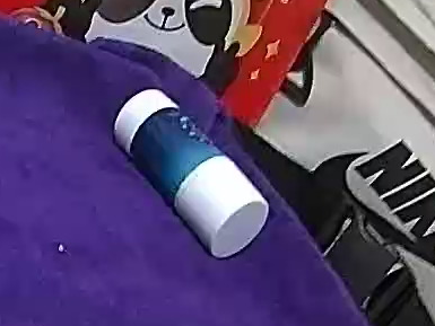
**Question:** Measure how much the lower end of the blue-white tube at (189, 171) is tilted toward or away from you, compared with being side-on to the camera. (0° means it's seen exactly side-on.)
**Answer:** toward by 27 degrees

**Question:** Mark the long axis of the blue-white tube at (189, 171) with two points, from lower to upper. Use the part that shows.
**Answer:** (248, 245) and (125, 101)

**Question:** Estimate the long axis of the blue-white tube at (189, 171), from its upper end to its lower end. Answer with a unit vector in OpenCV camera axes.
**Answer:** [0.62, 0.65, -0.44]

